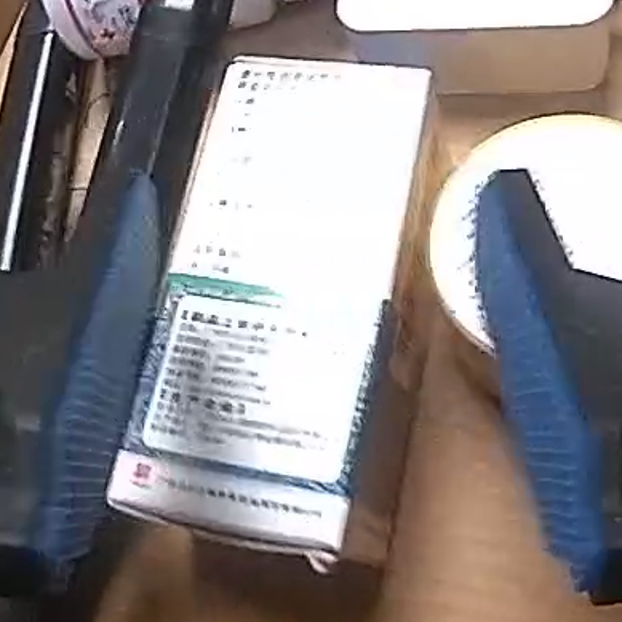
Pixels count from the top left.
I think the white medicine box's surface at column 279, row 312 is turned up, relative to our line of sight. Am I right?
Yes
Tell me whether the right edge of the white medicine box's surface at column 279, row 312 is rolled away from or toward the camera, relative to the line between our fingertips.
Toward
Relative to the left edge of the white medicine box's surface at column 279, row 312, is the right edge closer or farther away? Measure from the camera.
Closer
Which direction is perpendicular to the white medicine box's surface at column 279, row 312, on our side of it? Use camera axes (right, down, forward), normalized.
x=-0.23, y=-0.32, z=-0.92
